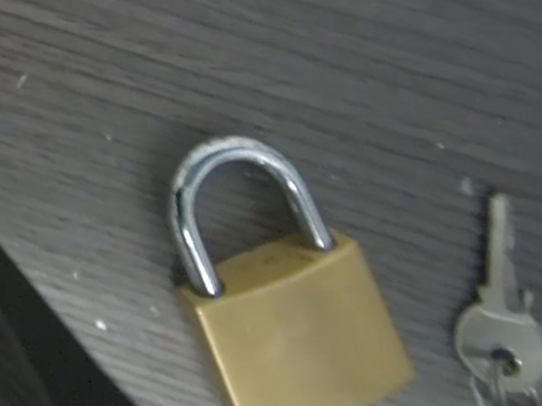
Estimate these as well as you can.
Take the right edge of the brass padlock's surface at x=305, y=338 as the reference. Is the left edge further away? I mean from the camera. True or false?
False.
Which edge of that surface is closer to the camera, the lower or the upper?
Upper.
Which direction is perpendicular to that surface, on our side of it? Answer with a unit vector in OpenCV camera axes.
x=0.58, y=0.34, z=-0.74
